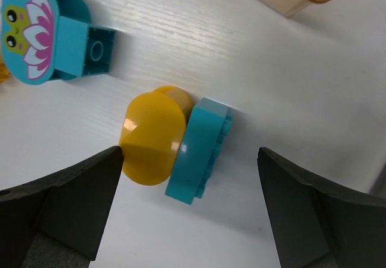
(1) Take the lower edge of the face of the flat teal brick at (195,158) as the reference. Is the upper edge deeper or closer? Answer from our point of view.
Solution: closer
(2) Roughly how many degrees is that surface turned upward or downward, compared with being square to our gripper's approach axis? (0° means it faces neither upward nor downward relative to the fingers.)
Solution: 35 deg up
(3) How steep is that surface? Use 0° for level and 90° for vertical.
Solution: 3 deg
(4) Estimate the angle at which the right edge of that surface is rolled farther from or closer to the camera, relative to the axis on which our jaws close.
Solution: 8 deg closer
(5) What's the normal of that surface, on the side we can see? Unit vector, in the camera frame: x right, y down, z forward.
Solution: x=-0.16, y=0.30, z=-0.94
